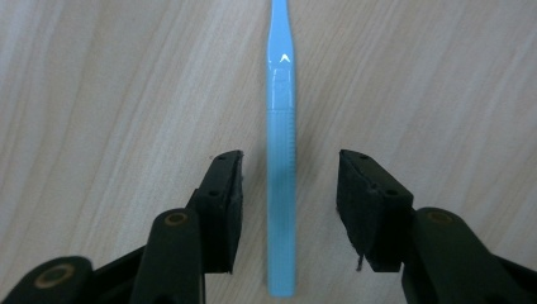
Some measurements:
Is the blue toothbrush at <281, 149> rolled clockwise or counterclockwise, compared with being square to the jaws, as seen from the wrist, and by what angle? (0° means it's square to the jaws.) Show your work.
Ends: upper <279, 0>; lower <283, 296>
Axis, lower to upper (right, down, forward): x=-0.02, y=-1.00, z=-0.10
Fingers: x=0.00, y=-0.30, z=0.95
Result: 1° counterclockwise
